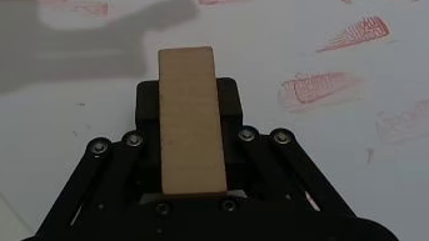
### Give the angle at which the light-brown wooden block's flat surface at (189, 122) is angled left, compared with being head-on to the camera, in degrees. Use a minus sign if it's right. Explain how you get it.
Normal (right, down, forward): (0.01, -0.60, -0.80)
Result: 2

